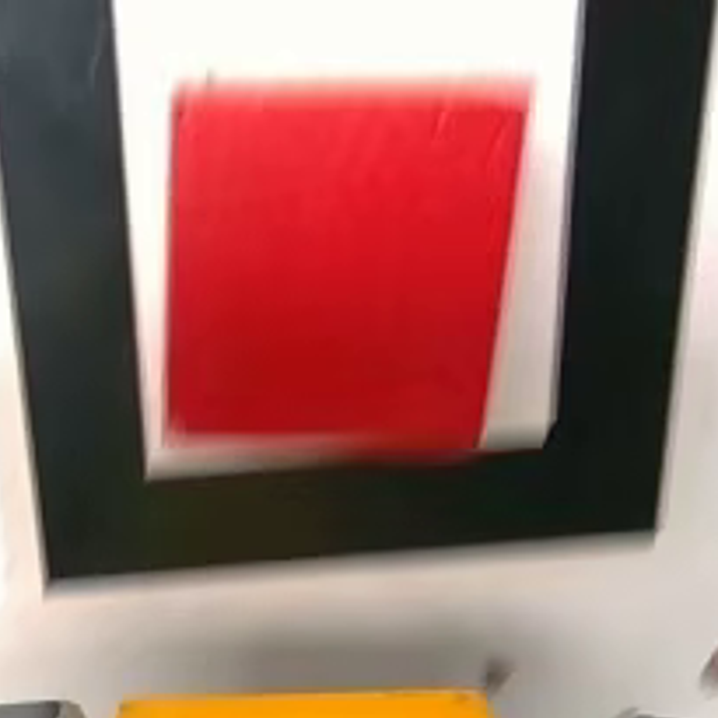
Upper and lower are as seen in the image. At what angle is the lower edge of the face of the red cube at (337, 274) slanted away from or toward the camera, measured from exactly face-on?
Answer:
7° away
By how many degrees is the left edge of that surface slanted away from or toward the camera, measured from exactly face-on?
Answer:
8° toward
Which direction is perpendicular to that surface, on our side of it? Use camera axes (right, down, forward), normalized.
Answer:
x=0.15, y=0.18, z=-0.97
